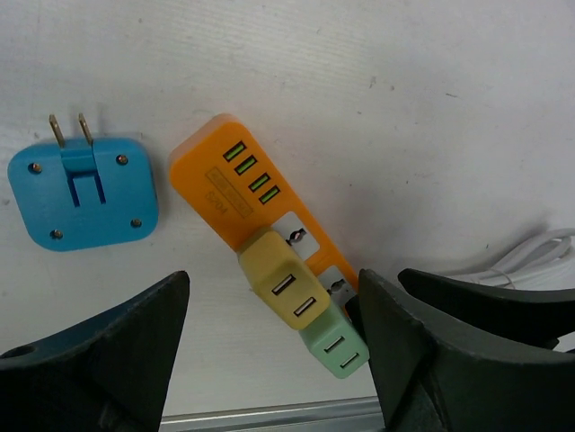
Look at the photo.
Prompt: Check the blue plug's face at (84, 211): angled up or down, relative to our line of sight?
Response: down

